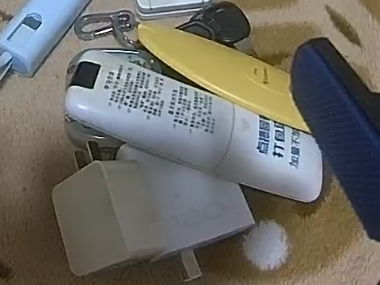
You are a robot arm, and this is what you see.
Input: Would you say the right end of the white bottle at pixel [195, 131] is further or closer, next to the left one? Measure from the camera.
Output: Further
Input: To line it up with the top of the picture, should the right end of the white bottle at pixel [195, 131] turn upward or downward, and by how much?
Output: Turn it upward by 22 deg
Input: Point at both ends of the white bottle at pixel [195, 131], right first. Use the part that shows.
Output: [326, 179] and [67, 73]
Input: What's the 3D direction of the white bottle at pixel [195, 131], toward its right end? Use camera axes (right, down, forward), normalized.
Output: [0.88, 0.39, 0.26]
